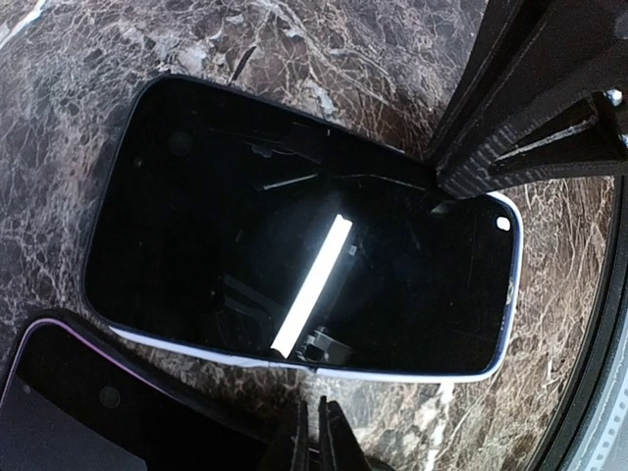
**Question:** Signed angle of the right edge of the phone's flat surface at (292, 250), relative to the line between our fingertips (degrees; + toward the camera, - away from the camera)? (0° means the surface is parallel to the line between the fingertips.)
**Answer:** -13

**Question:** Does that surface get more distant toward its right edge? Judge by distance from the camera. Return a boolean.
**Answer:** True

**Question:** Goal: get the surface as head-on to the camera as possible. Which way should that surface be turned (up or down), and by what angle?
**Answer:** Turn it down by 2 degrees

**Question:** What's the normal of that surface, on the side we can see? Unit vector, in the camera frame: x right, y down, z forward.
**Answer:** x=0.23, y=-0.08, z=-0.97

